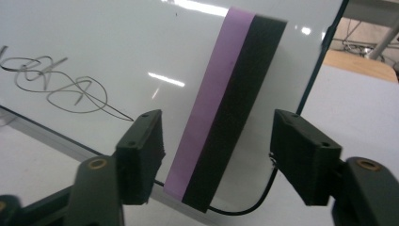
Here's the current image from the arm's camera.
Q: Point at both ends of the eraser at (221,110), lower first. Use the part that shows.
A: (180,201) and (263,13)
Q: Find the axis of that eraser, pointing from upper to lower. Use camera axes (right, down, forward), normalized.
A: (-0.38, 0.90, 0.22)
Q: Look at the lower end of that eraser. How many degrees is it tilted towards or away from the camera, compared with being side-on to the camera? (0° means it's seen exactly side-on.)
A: Away by 12 deg.
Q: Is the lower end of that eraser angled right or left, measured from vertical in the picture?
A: Left.
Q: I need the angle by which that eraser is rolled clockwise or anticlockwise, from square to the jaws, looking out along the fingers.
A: Clockwise by 22 deg.
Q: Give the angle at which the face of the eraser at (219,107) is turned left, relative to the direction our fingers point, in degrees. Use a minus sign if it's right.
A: 15
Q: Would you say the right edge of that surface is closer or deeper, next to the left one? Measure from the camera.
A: Closer.
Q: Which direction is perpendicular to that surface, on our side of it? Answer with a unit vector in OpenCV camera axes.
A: (-0.25, 0.13, -0.96)
